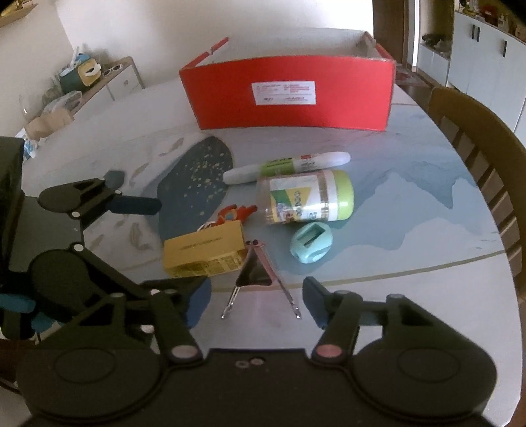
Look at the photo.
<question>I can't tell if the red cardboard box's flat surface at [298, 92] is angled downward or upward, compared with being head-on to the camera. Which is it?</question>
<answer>Downward.</answer>
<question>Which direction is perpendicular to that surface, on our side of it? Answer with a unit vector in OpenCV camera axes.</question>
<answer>x=-0.20, y=0.83, z=-0.51</answer>
